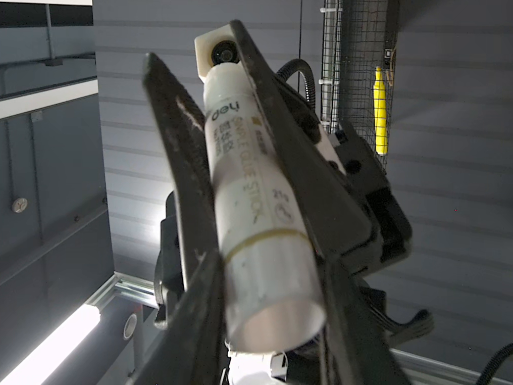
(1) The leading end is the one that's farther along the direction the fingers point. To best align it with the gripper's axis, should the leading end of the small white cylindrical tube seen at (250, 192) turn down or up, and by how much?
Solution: Turn it down by 7°.
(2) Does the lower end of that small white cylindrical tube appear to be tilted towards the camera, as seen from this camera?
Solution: Yes.
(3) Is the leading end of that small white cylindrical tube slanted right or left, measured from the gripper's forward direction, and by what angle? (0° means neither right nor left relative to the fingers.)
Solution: Left by 15°.
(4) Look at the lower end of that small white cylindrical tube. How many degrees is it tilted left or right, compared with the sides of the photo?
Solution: Right by 14°.
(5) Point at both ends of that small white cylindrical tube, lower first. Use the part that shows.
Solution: (288, 350) and (219, 63)
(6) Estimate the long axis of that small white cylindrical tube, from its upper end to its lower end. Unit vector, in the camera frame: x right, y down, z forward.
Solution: [0.22, 0.76, -0.61]
